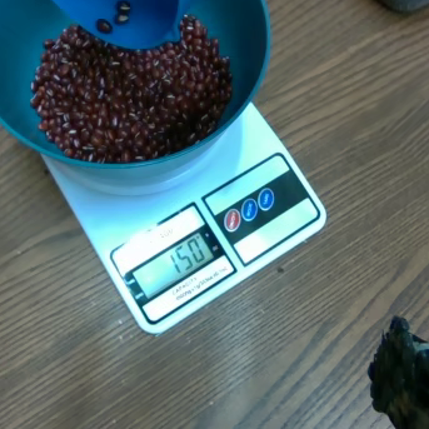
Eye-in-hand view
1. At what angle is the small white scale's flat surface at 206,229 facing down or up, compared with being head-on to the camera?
8° up
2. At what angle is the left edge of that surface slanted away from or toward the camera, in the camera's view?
6° toward
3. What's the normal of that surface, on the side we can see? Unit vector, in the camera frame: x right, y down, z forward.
x=0.13, y=-0.18, z=-0.98
